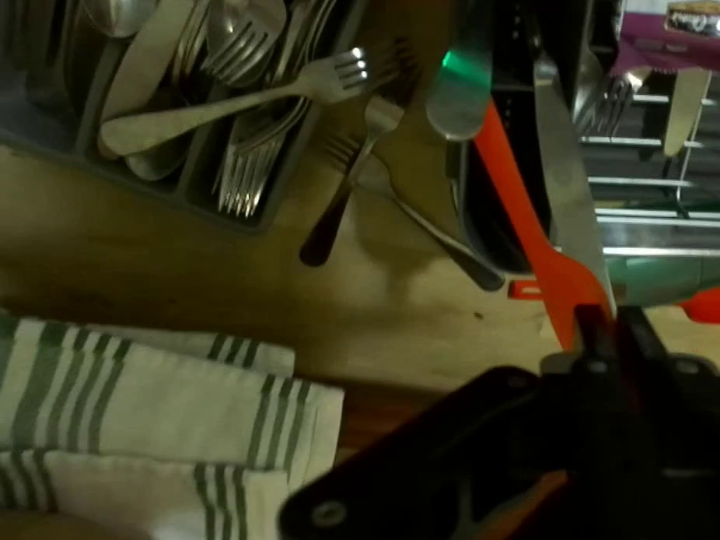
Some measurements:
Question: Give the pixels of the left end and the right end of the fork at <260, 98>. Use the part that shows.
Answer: <103, 142> and <398, 60>

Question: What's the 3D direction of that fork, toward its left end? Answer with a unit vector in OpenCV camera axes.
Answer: x=-0.92, y=0.24, z=0.32

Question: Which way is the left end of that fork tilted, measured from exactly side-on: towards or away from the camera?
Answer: away

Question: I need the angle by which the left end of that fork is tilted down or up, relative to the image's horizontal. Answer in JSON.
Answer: {"direction": "down", "degrees": 16}

